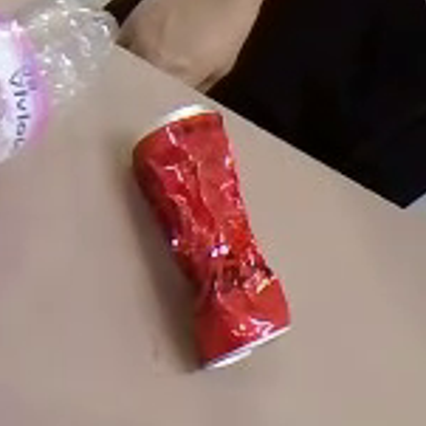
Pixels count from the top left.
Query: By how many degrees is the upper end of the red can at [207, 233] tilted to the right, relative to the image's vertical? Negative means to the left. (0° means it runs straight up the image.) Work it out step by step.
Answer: Ends: upper [165, 117]; lower [255, 348]
Result: -21
